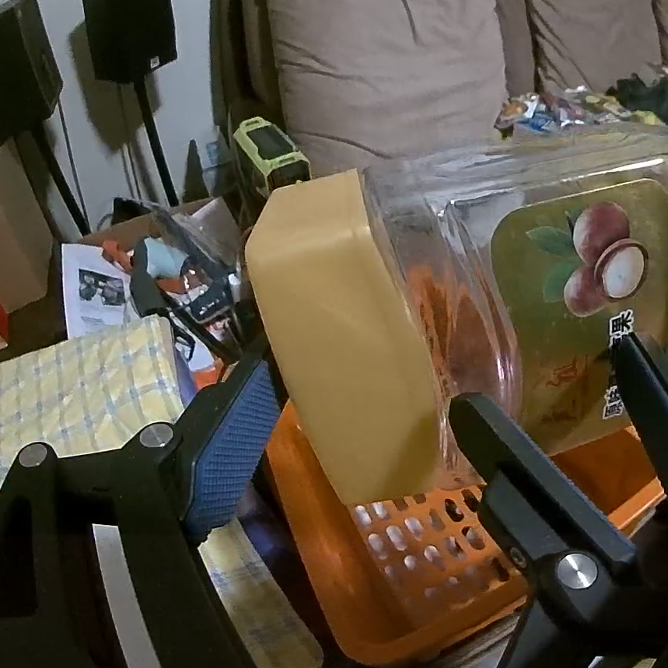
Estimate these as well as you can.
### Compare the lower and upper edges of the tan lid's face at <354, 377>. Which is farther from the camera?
the lower edge

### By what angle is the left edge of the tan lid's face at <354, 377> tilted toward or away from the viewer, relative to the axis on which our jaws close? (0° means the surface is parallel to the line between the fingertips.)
10° toward the viewer

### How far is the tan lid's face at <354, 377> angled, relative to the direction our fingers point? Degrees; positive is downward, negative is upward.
-1

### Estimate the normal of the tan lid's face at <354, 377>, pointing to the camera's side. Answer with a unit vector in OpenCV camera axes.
[-0.05, 0.49, -0.87]

